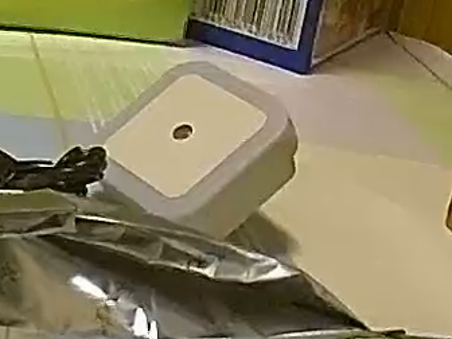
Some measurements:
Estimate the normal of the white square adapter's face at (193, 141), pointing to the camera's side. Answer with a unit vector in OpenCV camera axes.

[-0.28, -0.65, -0.71]

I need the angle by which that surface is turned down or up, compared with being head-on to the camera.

up by 44 degrees

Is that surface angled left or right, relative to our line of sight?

left

